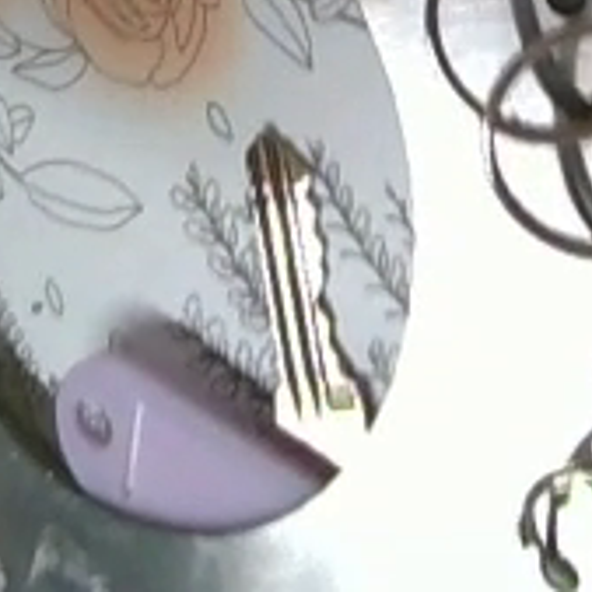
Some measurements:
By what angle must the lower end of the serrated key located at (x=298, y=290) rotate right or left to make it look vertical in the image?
turn it left by 9°
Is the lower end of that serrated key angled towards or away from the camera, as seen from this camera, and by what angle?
away from the camera by 18°
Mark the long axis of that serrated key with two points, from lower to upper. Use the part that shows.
(x=327, y=465) and (x=271, y=127)
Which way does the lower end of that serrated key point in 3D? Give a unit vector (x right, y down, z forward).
x=0.16, y=0.94, z=0.31
